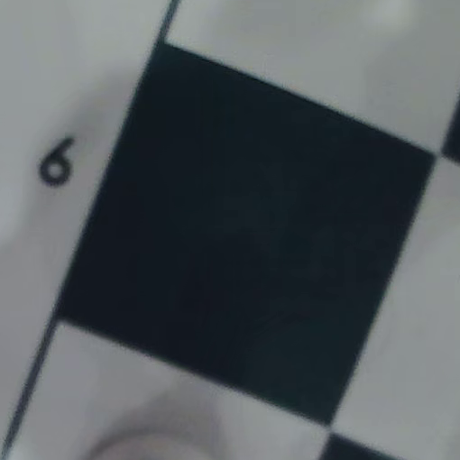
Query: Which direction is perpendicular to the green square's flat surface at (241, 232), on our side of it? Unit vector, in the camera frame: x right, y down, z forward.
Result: [0.04, 0.06, -1.00]
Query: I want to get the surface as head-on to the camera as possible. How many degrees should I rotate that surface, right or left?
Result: Turn it left by 3 degrees
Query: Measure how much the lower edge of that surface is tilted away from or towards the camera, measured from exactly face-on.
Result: Away from the camera by 4 degrees
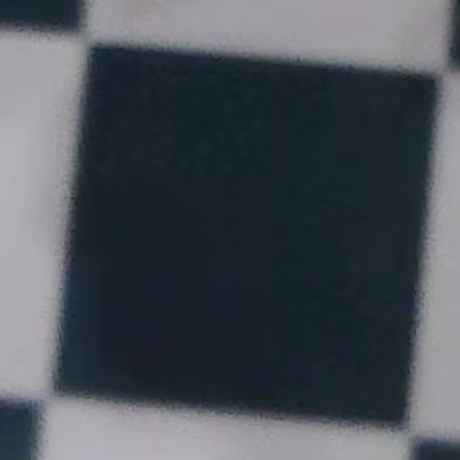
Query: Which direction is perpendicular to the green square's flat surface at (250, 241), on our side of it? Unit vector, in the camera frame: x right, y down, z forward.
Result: [-0.04, -0.10, -0.99]
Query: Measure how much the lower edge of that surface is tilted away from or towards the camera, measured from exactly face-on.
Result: Towards the camera by 5 degrees
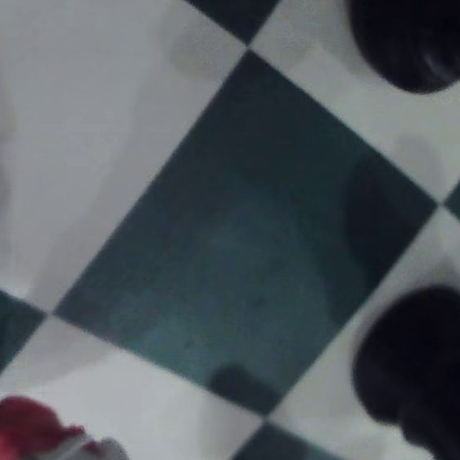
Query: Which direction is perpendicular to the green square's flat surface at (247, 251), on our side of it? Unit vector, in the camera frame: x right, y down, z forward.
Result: [0.35, 0.50, -0.79]
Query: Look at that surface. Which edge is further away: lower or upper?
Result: The lower edge
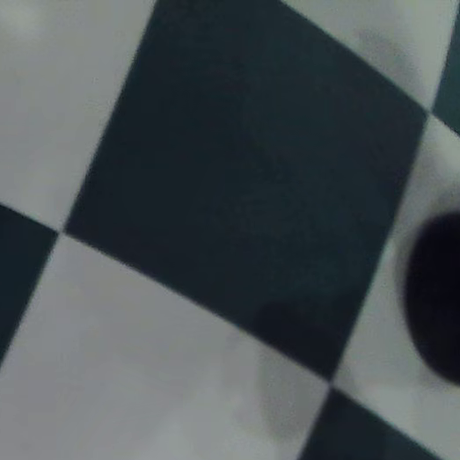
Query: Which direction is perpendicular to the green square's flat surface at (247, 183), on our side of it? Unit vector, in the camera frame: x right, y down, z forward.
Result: [0.40, 0.09, -0.91]
